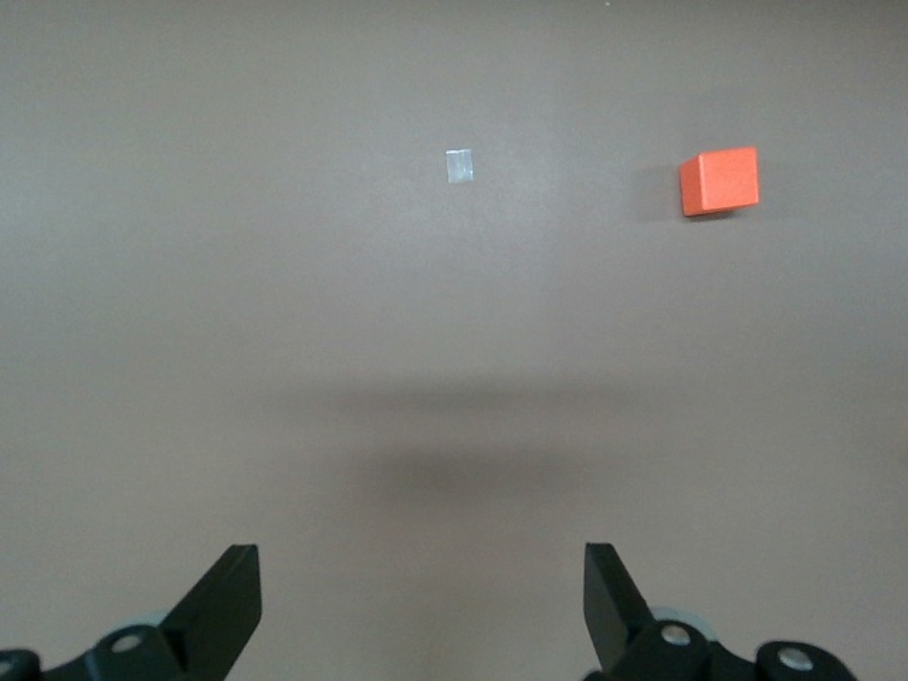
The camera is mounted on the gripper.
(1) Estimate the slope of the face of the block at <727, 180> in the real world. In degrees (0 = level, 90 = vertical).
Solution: 4 degrees
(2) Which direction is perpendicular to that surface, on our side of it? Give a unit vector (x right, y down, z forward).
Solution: x=-0.09, y=0.19, z=-0.98
